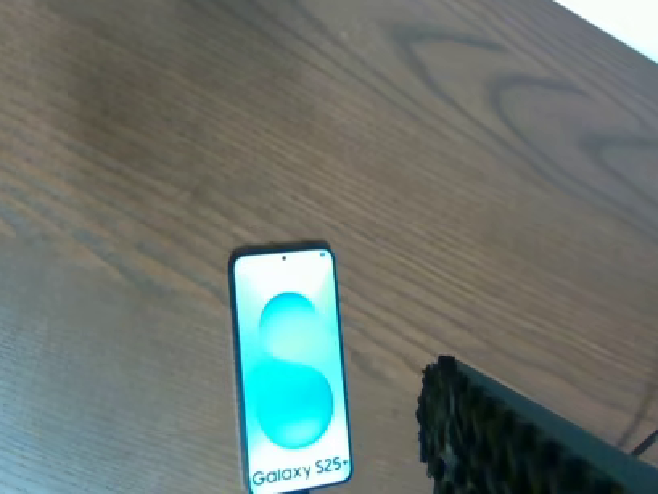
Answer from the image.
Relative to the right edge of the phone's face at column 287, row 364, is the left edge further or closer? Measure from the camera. closer
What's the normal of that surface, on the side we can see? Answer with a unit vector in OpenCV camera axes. [0.49, -0.04, -0.87]
